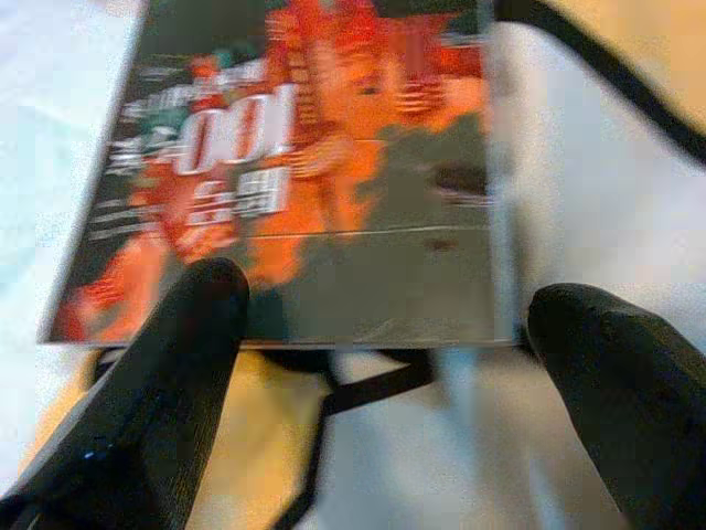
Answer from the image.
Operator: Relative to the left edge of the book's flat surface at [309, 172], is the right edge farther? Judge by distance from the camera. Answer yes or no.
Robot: No
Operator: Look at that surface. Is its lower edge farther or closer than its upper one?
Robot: Closer
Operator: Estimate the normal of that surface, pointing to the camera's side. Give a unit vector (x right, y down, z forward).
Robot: (-0.27, -0.33, -0.90)
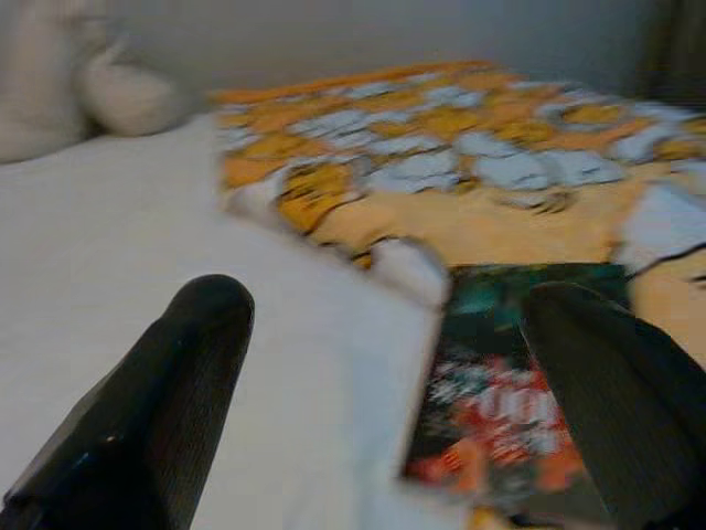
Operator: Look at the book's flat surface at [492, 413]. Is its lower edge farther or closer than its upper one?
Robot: Closer
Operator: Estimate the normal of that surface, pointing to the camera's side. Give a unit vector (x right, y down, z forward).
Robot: (-0.30, -0.75, -0.60)
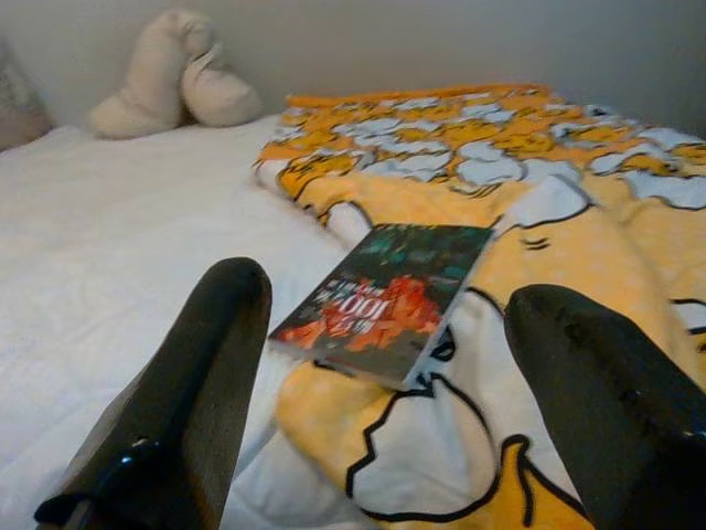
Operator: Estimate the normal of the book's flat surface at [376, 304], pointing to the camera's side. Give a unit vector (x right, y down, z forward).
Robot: (-0.29, -0.81, -0.51)
